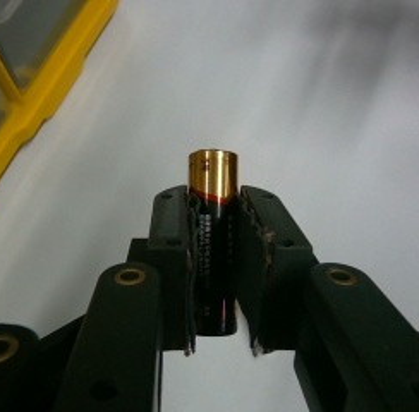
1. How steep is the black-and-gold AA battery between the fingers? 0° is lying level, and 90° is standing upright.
18°
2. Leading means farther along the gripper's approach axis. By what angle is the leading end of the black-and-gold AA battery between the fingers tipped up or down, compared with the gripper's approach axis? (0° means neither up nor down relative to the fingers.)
Up by 71°
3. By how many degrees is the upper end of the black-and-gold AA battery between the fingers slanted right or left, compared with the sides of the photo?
0°
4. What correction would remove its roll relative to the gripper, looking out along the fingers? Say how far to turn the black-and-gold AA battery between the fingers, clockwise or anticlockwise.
Turn it anticlockwise by 1°
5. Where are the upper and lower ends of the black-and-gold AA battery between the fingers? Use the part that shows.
[215, 150] and [213, 335]
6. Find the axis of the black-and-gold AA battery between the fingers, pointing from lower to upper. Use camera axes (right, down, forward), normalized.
x=0.01, y=-1.00, z=0.03
